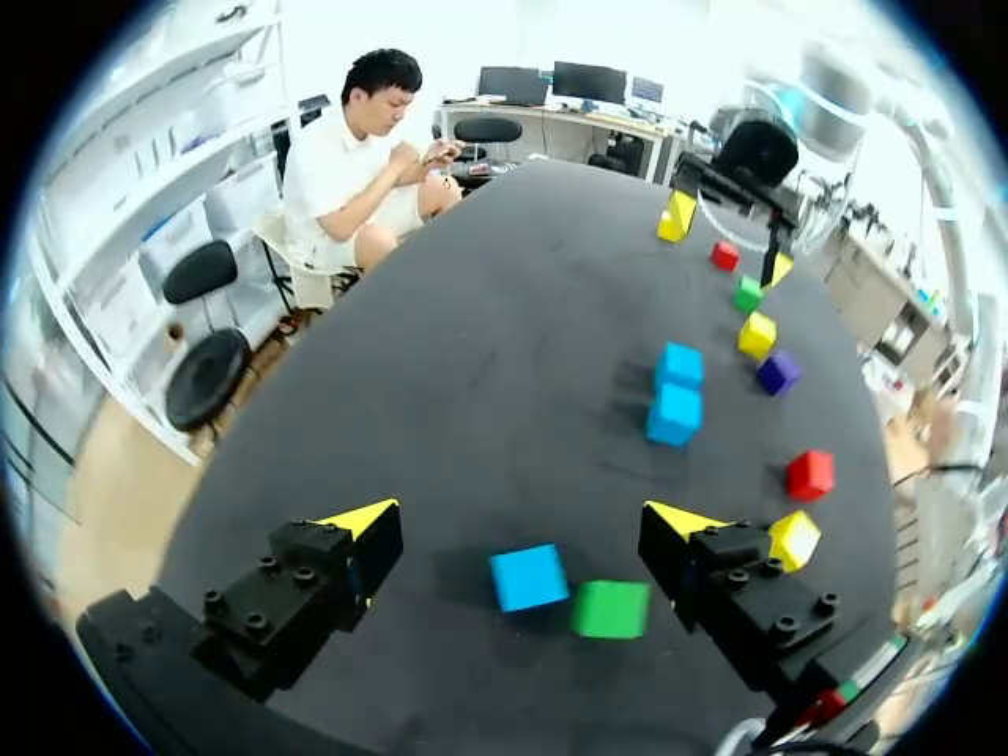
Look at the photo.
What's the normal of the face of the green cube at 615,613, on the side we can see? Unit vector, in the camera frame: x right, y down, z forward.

x=0.00, y=-0.60, z=-0.80

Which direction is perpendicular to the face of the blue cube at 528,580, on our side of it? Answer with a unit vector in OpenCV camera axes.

x=0.02, y=-0.61, z=-0.79

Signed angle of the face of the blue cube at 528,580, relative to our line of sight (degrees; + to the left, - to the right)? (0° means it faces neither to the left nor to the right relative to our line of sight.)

-5

